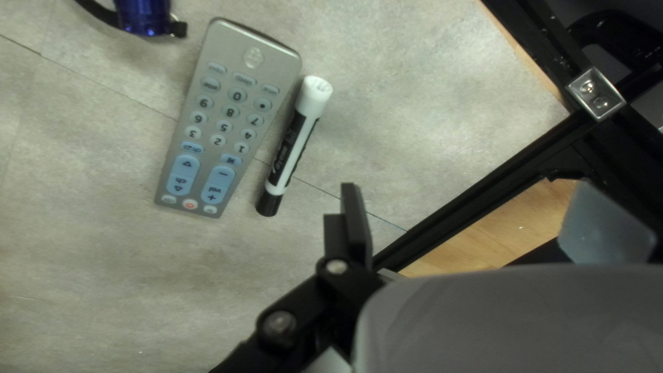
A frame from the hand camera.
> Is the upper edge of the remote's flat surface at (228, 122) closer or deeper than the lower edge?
closer
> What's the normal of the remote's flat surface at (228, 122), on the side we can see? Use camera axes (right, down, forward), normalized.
[0.05, 0.75, -0.66]
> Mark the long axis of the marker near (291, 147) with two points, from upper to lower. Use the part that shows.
(321, 78) and (263, 215)
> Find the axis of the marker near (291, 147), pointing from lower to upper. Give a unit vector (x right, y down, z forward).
[0.38, -0.65, -0.66]
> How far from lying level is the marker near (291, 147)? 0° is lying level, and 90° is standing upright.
2°
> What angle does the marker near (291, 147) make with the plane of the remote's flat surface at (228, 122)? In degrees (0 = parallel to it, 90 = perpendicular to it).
2°
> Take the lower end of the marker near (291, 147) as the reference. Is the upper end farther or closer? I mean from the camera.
closer
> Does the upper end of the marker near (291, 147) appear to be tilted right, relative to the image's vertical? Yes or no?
yes
